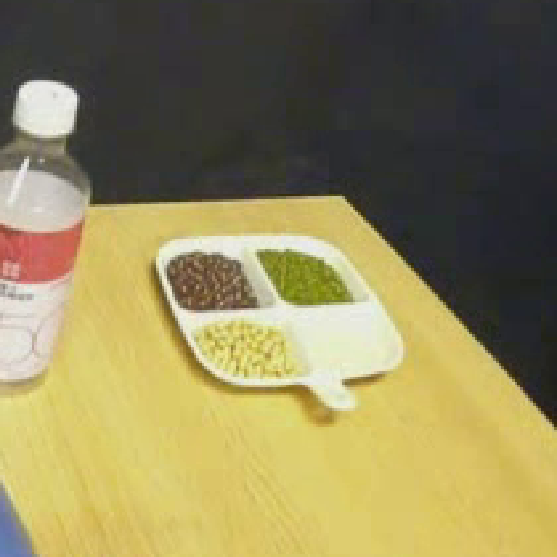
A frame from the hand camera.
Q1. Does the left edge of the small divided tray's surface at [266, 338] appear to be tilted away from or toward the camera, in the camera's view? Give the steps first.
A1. Normal (right, down, forward): [0.23, -0.76, -0.61]
Result: toward

